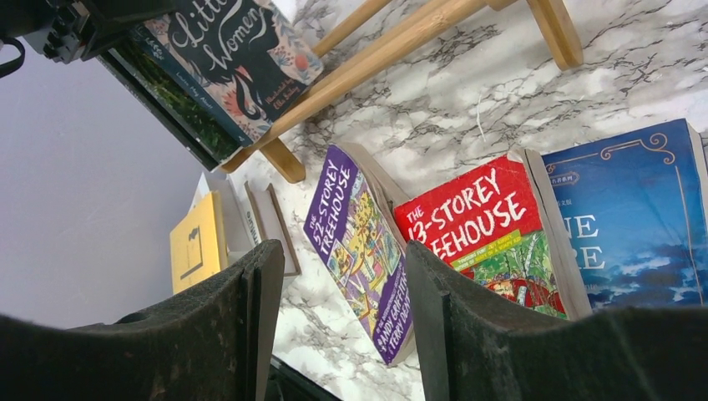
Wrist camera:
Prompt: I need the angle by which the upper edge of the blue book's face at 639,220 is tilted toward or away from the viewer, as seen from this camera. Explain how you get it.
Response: Normal (right, down, forward): x=-0.79, y=0.00, z=-0.61
Result: toward by 2°

